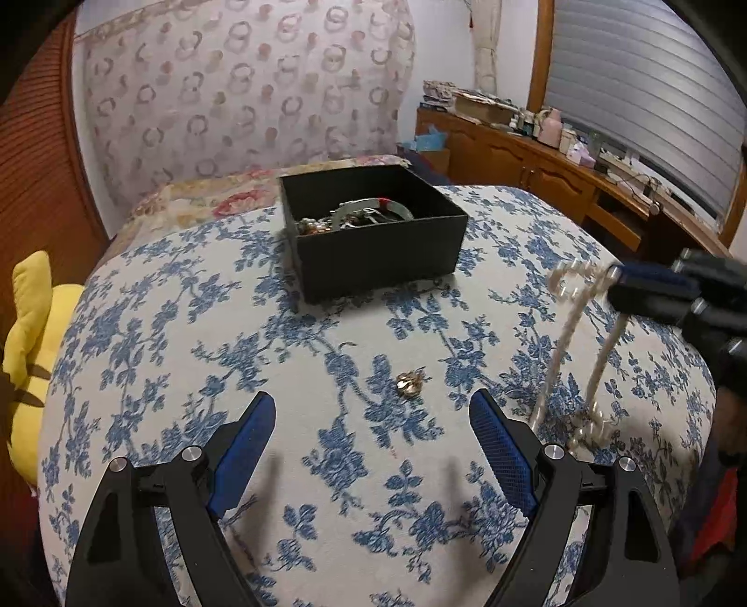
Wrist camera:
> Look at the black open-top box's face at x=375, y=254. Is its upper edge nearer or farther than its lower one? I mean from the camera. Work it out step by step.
Normal (right, down, forward): x=0.35, y=0.68, z=-0.65
Result: nearer
